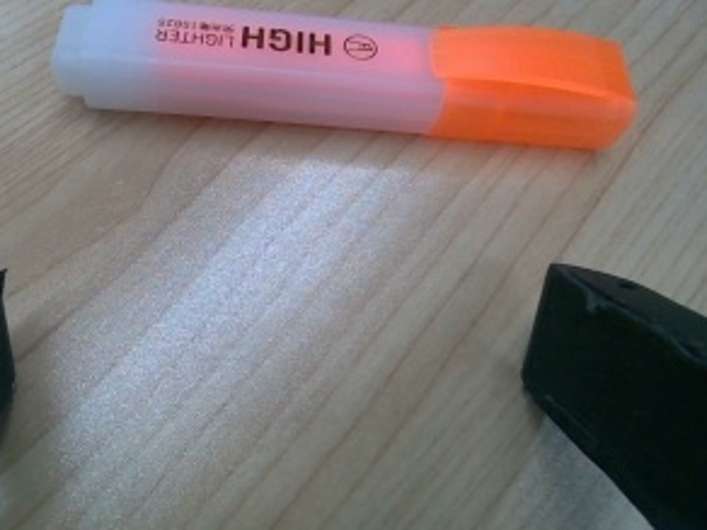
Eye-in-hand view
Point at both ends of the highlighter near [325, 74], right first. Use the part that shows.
[640, 95] and [51, 57]
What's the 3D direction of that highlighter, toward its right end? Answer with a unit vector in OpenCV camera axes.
(0.97, 0.07, 0.22)
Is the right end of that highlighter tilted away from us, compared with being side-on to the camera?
yes
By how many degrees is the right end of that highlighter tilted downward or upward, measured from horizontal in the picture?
4 degrees downward
